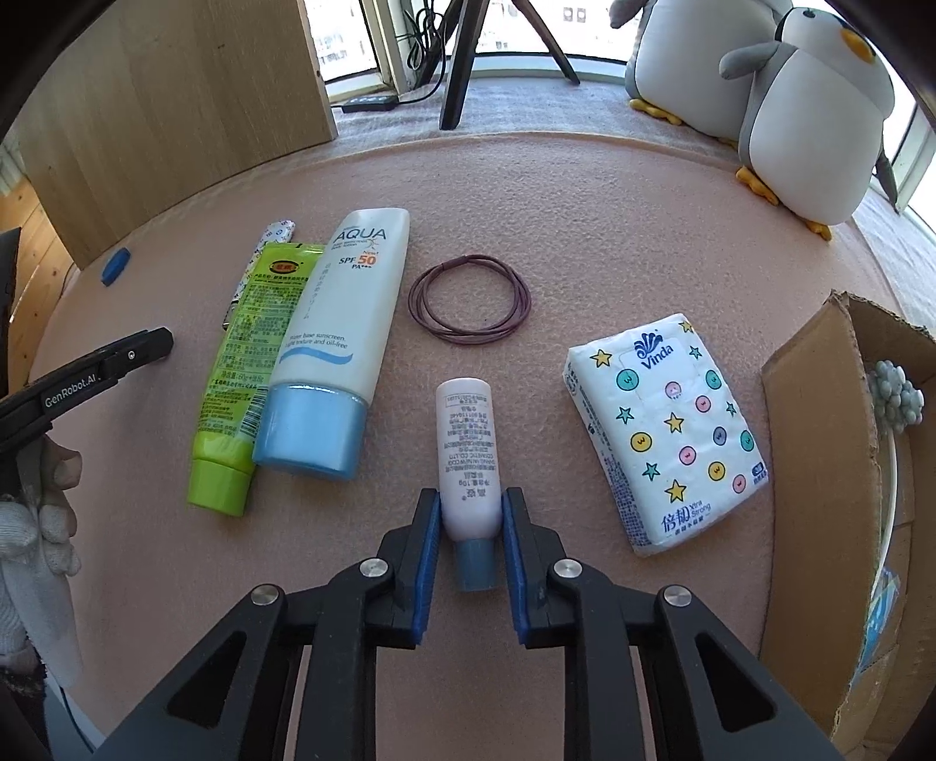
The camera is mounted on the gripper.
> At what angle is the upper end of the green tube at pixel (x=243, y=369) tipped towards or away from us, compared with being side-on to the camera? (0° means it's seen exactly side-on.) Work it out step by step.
Ends: upper (x=296, y=233); lower (x=213, y=512)
Axis, lower to upper (right, down, forward): (-0.02, -0.87, 0.49)
Result: 31 deg away from us
